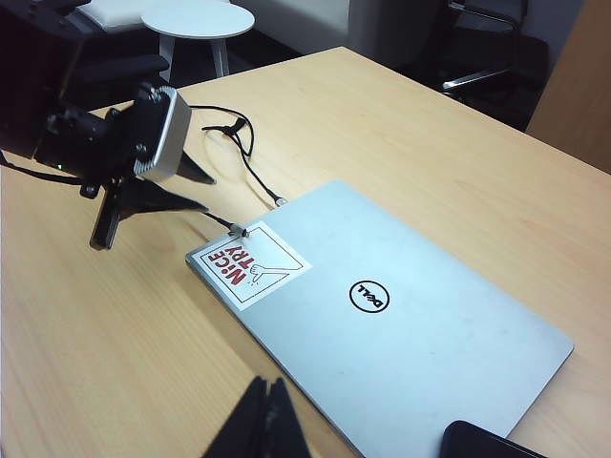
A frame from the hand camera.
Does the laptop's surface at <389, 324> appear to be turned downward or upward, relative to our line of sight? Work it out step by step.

Normal (right, down, forward): (0.06, -0.72, -0.69)
Result: up

